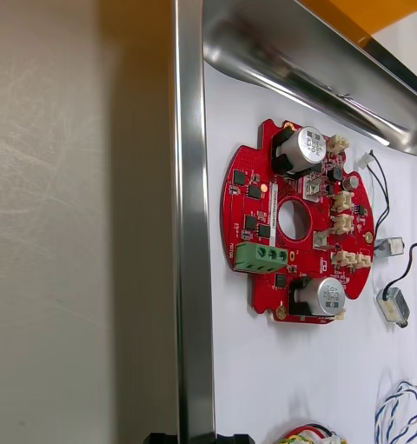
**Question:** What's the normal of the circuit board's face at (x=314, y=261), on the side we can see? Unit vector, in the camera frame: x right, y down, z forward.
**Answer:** x=0.43, y=-0.19, z=-0.88

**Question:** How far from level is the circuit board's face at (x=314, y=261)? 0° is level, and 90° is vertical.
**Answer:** 11°

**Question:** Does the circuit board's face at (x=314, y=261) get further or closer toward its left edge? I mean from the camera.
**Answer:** Closer

